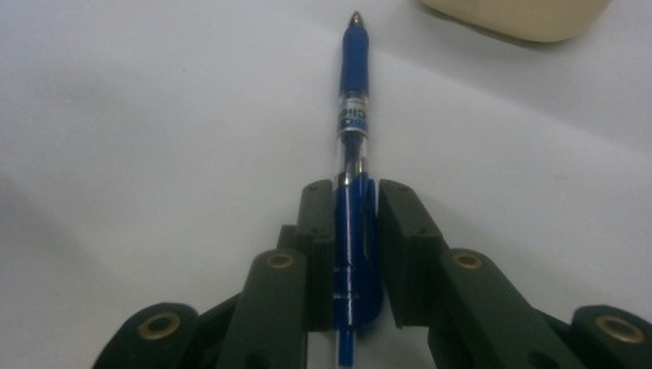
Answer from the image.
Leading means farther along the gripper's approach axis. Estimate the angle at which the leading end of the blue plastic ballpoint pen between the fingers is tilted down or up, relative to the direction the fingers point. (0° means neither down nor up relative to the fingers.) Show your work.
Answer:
Ends: upper [352, 13]; lower [357, 367]
Axis, lower to upper (right, down, forward): [0.03, -0.89, 0.45]
Fingers: [-0.01, -0.31, 0.95]
Result: Up by 45 degrees.
